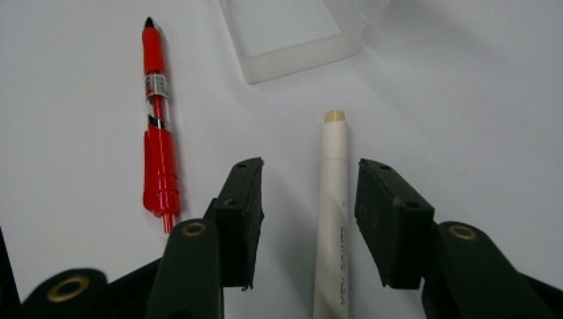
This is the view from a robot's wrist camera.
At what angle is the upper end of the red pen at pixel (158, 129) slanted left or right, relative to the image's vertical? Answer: 4 deg left.
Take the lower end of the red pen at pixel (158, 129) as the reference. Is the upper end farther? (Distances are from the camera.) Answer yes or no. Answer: Yes.
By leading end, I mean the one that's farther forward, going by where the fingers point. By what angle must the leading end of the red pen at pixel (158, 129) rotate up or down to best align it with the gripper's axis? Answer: Turn it 45 deg down.
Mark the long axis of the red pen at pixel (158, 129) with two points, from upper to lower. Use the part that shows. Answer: (151, 18) and (165, 233)
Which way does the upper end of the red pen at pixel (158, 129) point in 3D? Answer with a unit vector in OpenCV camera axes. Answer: (-0.24, -0.87, 0.43)
